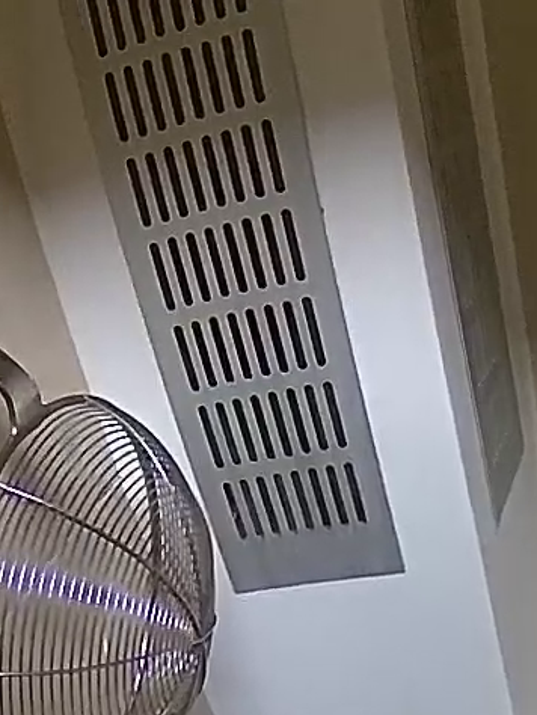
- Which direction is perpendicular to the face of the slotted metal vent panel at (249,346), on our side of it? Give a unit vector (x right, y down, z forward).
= x=-0.29, y=0.36, z=-0.88
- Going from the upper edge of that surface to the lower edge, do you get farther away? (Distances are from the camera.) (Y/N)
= Y
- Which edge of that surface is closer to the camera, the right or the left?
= The right edge.
